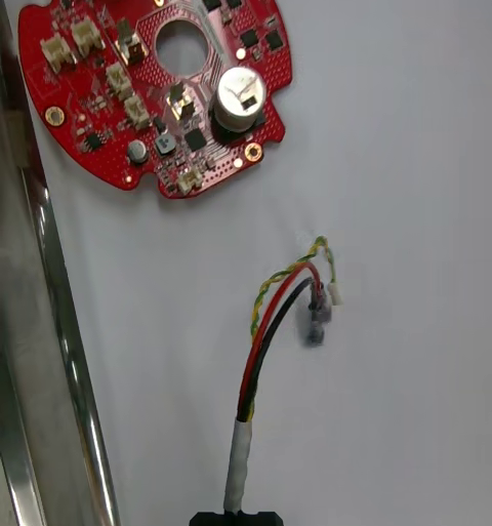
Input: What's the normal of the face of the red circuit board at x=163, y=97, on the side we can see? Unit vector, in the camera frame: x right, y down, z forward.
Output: x=0.16, y=-0.03, z=-0.99
